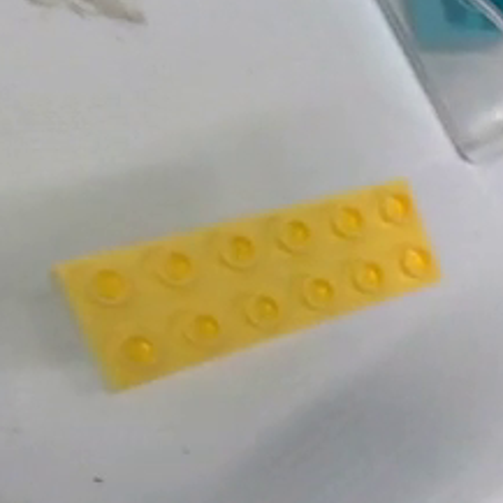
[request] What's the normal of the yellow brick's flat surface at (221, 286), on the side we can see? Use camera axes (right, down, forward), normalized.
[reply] (0.34, -0.17, -0.93)
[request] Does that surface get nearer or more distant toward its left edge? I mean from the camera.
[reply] nearer
